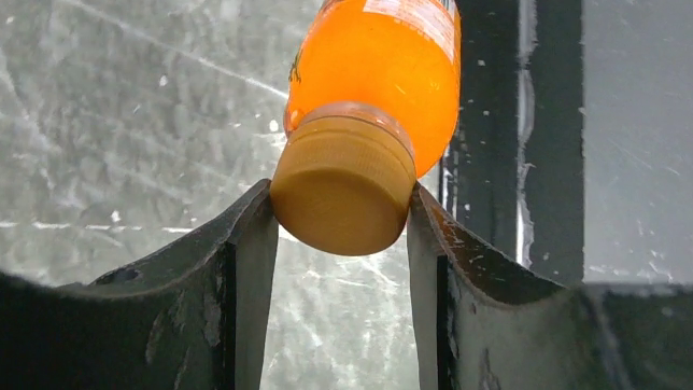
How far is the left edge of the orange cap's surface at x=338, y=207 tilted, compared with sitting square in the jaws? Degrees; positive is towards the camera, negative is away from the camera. -9
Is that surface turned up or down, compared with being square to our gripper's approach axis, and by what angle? 11° up.
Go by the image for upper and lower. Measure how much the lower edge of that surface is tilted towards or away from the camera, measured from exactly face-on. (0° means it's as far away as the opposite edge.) 48° away.
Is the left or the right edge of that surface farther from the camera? Left.
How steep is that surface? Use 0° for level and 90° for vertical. 44°.
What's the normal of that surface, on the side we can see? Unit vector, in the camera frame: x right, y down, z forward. (-0.19, 0.71, -0.67)
